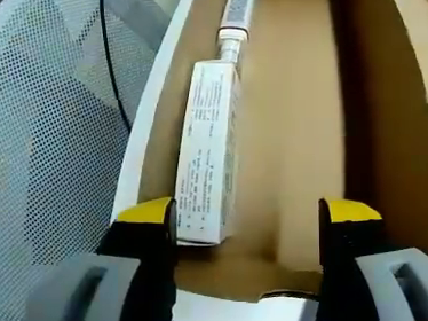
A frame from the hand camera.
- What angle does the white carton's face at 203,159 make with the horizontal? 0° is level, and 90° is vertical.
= 4°.
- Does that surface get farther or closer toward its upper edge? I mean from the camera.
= Farther.
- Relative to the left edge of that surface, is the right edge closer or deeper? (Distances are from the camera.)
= Closer.
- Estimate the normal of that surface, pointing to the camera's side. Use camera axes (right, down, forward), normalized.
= [-0.16, -0.18, -0.97]
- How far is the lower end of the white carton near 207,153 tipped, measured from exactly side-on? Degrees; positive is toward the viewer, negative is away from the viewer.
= 12
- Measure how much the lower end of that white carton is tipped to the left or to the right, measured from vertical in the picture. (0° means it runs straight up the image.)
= 5° to the left.
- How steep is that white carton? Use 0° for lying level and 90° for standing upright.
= 3°.
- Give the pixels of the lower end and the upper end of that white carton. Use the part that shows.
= 200,245 and 217,61
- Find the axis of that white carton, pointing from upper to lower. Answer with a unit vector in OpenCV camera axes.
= [-0.08, 0.98, -0.15]
